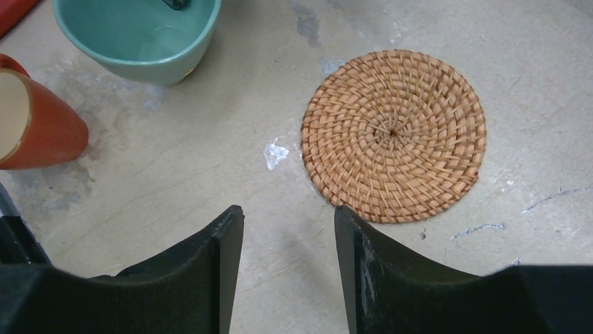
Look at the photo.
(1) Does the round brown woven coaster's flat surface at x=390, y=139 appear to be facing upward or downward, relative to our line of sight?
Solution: Up
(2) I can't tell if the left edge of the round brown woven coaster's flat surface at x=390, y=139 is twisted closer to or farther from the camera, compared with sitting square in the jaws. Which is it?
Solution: Farther
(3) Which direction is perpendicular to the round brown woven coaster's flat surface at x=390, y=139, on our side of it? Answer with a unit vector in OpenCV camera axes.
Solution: [-0.21, -0.18, -0.96]
